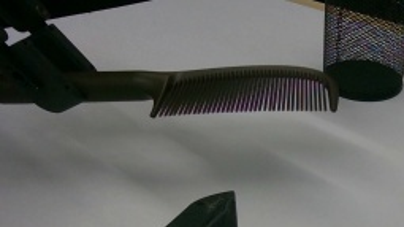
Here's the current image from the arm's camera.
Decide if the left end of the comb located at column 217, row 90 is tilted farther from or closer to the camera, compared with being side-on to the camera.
farther
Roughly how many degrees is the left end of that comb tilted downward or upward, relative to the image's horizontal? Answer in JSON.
{"direction": "up", "degrees": 1}
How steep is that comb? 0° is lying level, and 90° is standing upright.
2°
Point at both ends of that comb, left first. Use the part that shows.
column 68, row 88 and column 338, row 92
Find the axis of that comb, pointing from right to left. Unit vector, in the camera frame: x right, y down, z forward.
x=-0.94, y=0.02, z=0.33
